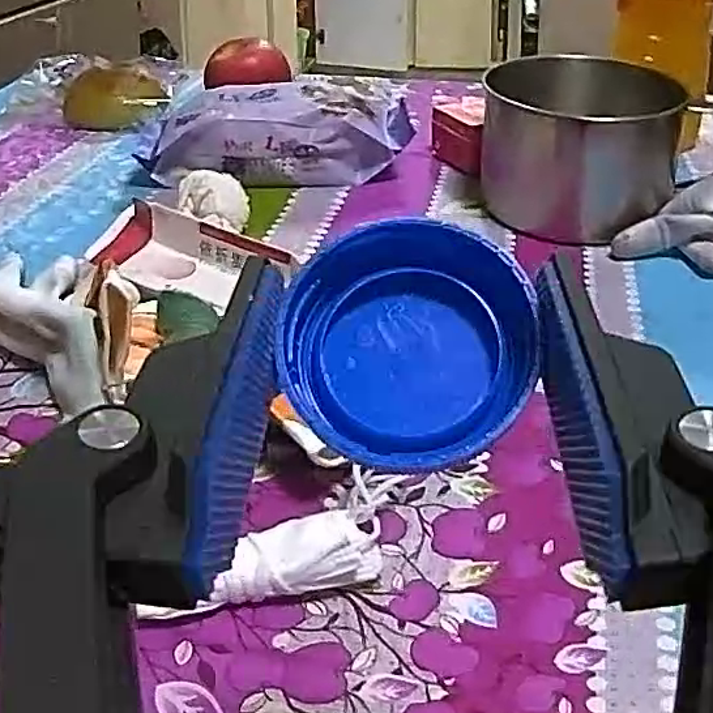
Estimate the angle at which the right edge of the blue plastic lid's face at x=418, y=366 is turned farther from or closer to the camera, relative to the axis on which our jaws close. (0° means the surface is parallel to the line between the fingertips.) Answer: Closer by 1°
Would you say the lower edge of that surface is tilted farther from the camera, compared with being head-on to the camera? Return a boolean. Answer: False
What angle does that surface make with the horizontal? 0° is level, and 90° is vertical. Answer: 27°
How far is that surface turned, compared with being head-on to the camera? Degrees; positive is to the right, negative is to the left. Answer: -1
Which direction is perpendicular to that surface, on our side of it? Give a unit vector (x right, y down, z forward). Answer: [-0.08, -0.43, -0.90]
